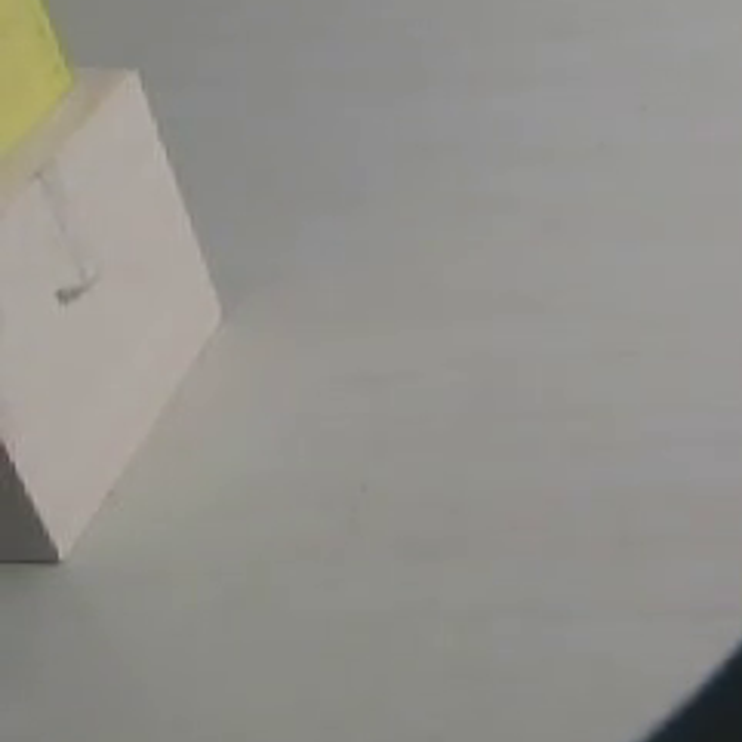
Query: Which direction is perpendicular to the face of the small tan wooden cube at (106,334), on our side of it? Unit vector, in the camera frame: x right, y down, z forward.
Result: (0.93, 0.14, -0.33)
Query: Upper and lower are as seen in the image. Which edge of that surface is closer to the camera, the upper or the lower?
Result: upper
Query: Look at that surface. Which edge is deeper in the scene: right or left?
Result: right
